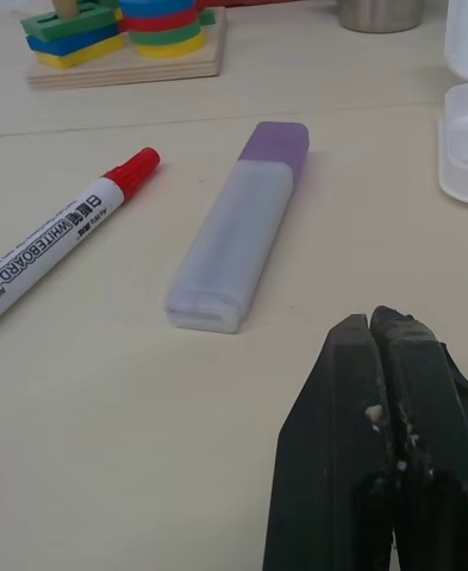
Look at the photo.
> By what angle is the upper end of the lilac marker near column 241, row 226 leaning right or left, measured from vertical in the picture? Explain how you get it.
Ends: upper column 289, row 118; lower column 193, row 332
Result: 24 degrees right.
